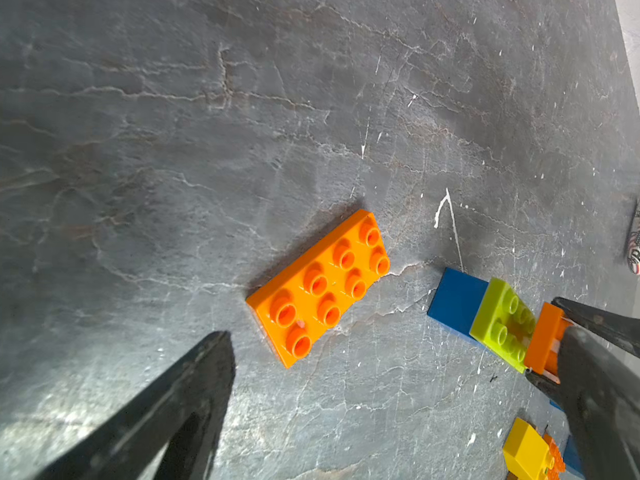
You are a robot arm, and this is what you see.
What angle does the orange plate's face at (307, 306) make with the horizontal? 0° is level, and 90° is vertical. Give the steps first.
Normal (right, down, forward): [0.52, 0.21, -0.83]
Up: [0.55, 0.23, -0.80]
Result: 3 degrees
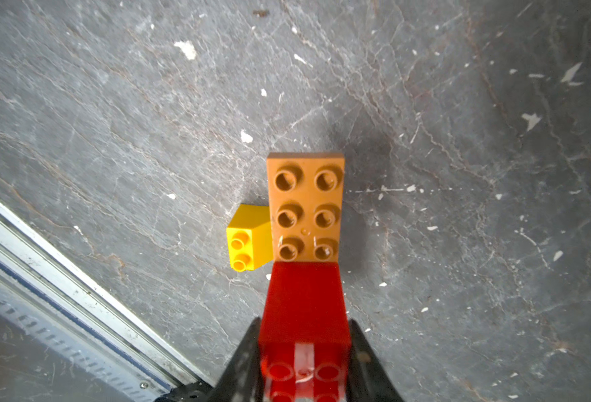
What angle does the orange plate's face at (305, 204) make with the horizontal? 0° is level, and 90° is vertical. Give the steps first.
Normal (right, down, forward): [-0.07, 0.39, -0.92]
Up: [-0.09, 0.47, -0.88]
Result: 5 degrees
